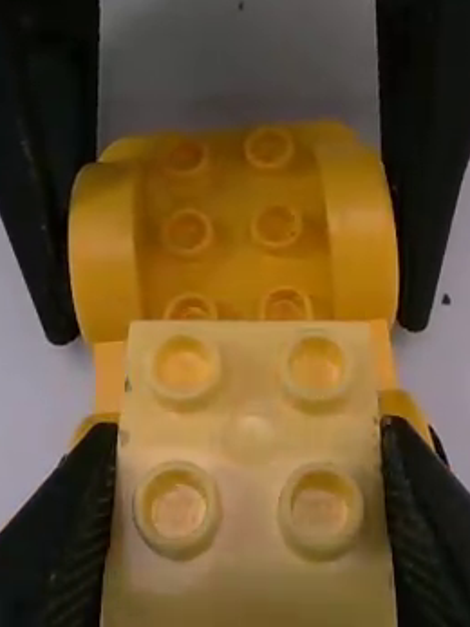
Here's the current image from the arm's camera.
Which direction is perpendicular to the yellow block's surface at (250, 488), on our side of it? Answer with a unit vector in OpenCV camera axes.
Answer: (-0.04, -0.34, -0.94)
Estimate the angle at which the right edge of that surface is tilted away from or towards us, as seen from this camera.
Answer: 1 deg towards
